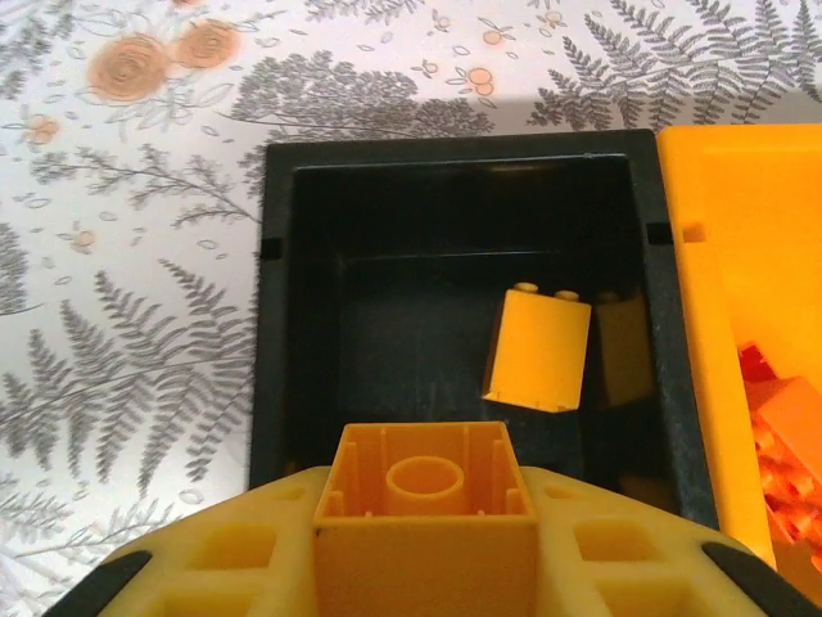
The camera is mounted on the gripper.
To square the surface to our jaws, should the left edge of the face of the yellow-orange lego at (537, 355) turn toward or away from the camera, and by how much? 0 deg
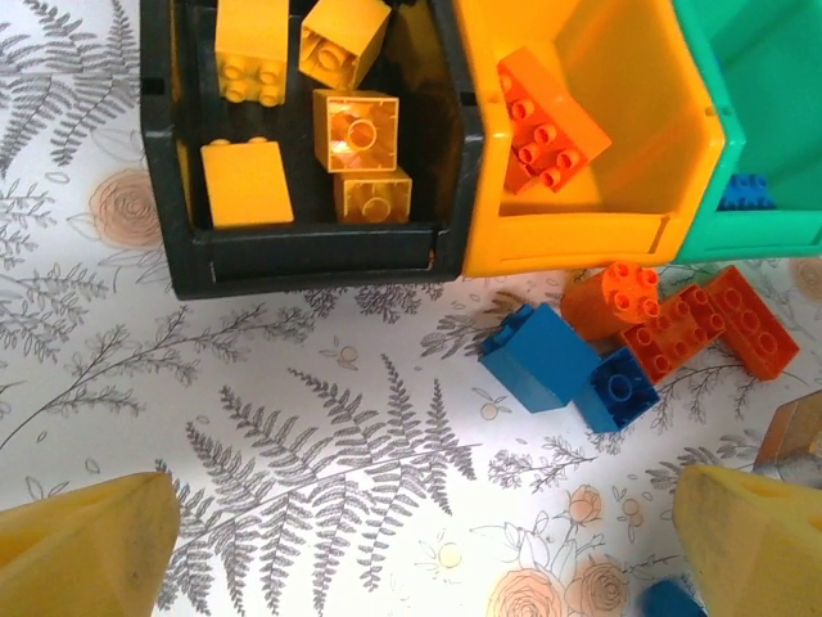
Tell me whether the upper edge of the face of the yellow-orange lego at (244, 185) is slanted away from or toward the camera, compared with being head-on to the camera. Away
